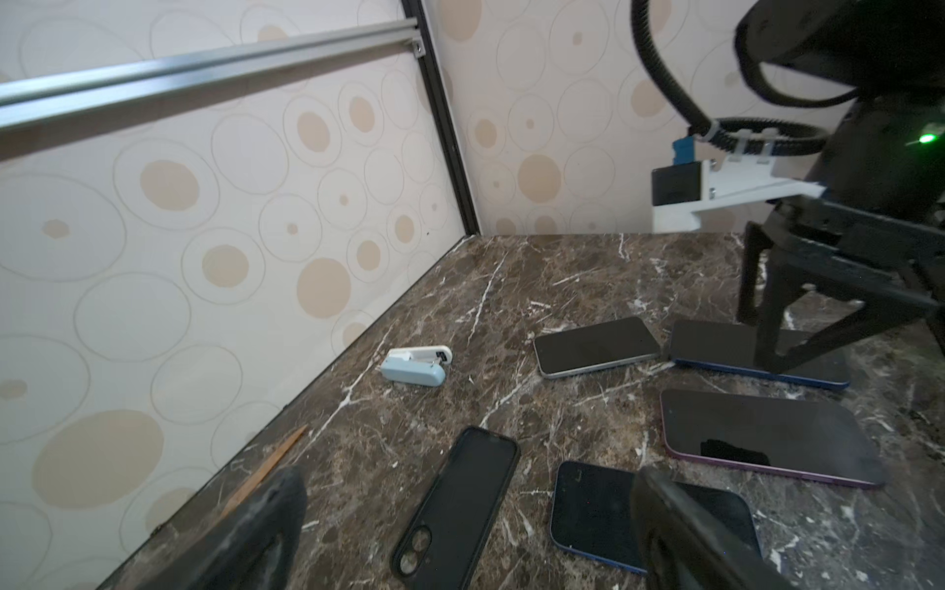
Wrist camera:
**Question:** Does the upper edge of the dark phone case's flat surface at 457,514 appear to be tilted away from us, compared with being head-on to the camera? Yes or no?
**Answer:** yes

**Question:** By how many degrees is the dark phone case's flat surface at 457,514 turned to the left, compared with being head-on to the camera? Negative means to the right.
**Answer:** 19

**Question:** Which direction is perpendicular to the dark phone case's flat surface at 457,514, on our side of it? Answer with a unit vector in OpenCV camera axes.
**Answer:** x=-0.26, y=-0.81, z=-0.53

